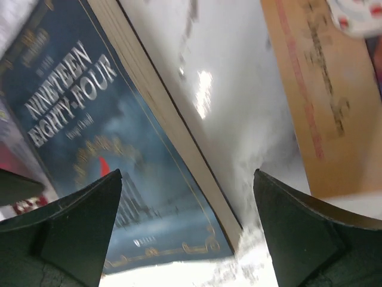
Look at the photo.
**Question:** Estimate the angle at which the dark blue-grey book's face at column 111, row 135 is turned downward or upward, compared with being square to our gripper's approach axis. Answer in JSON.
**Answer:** {"direction": "up", "degrees": 29}

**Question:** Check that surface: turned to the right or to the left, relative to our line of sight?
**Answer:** left

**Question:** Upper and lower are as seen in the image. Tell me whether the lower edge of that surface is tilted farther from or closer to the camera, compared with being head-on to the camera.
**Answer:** farther

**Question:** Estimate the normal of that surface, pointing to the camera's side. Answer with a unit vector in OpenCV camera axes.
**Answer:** (-0.45, 0.31, -0.84)

